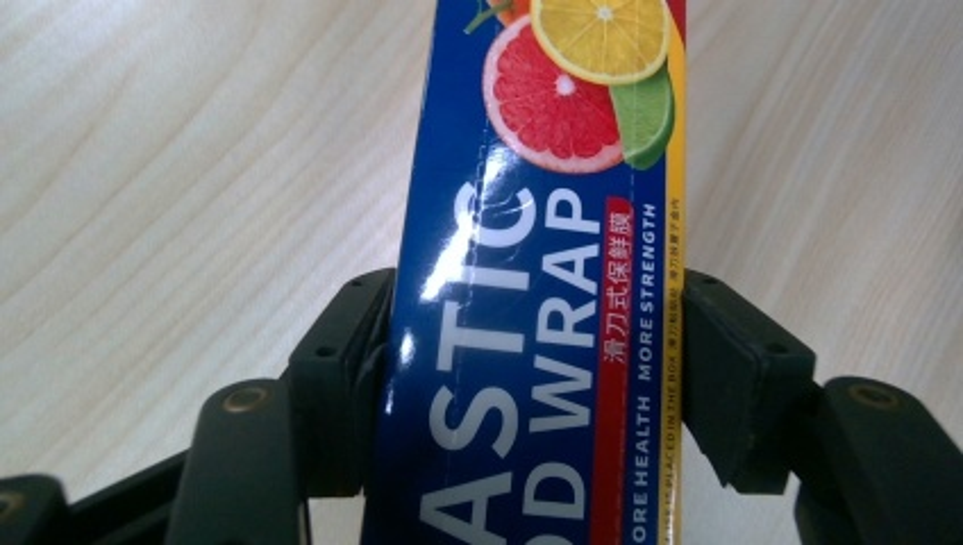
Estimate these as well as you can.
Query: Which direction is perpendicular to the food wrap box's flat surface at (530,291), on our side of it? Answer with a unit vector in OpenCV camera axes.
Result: (0.08, -0.21, -0.97)
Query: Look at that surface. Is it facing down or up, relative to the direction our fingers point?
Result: up
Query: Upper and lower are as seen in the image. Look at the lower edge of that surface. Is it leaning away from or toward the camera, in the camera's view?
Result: toward the camera
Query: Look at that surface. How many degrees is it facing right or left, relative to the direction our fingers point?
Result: right by 5 degrees
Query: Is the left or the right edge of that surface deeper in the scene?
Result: the right edge
